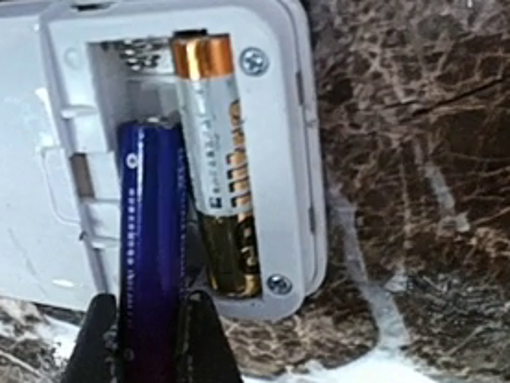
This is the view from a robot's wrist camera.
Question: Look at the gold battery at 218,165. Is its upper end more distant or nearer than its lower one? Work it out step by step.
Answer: Ends: upper 198,32; lower 237,299
Axis, lower to upper (right, down, forward): (-0.11, -0.87, -0.49)
Result: nearer

